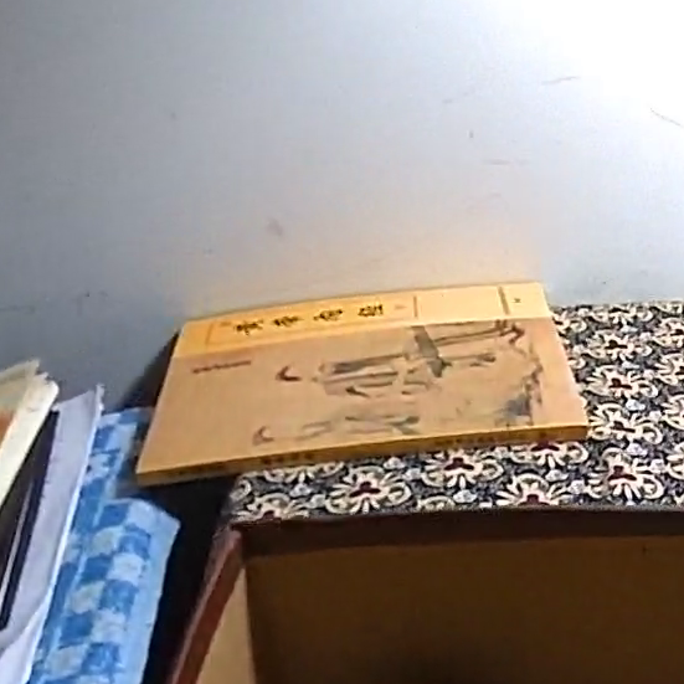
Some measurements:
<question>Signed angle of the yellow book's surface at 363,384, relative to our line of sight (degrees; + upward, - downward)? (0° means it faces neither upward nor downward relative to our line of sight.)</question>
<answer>57</answer>
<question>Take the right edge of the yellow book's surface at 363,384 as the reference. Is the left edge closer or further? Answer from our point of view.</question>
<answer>further</answer>
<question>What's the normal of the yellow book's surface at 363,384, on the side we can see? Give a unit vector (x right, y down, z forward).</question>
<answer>x=-0.15, y=-0.86, z=-0.50</answer>
